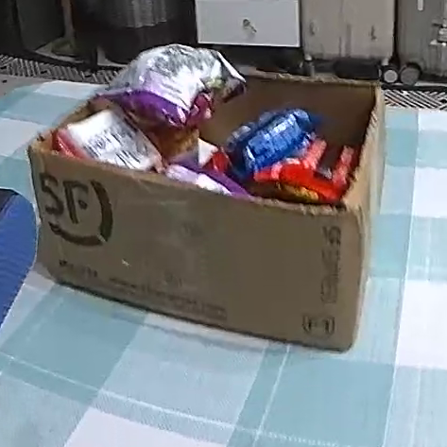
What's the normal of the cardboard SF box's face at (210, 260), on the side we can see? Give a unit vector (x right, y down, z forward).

(-0.38, 0.57, -0.73)

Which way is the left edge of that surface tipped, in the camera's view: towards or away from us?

away from us

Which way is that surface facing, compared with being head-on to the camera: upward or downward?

downward

